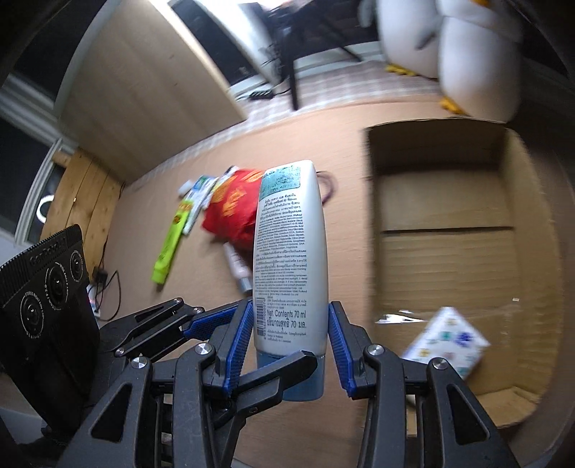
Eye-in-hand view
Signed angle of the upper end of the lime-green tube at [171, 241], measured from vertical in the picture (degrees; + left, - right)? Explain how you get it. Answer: Ends: upper [188, 200]; lower [157, 283]
Result: -21
